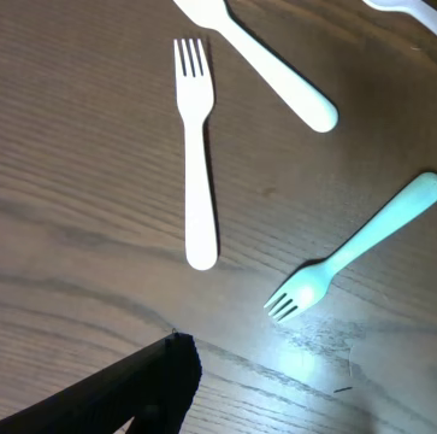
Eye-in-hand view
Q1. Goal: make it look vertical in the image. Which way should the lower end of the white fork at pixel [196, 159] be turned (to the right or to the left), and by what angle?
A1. turn it left by 3 deg

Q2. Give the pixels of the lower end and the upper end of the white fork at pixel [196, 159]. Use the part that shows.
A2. [203, 269] and [189, 39]

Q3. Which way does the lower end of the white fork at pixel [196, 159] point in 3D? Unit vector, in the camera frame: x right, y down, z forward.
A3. x=0.06, y=1.00, z=0.03

